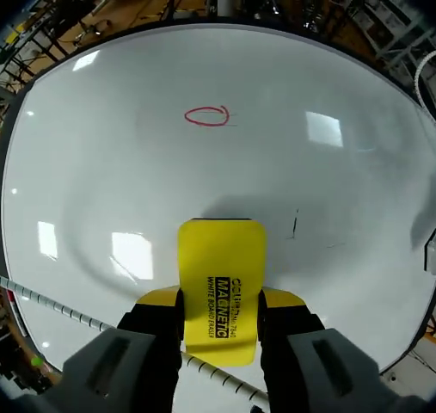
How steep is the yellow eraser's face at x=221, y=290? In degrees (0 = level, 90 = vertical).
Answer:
2 degrees.
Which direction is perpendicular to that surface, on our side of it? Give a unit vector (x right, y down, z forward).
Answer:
x=-0.01, y=-0.05, z=-1.00
